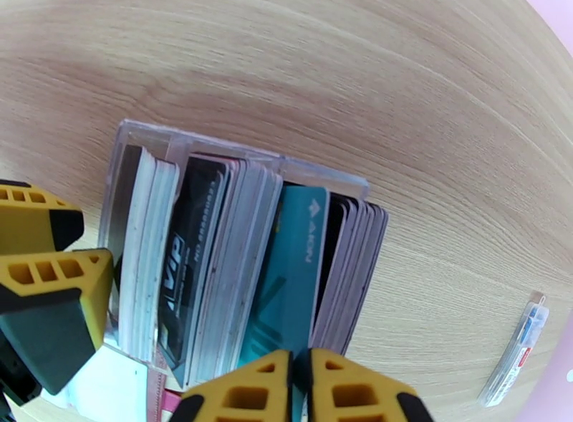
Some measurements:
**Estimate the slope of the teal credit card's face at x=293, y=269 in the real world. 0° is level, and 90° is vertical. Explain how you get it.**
Normal (right, down, forward): (-0.75, -0.07, -0.66)
Up: (0.16, 0.12, -0.98)
Result: 59°

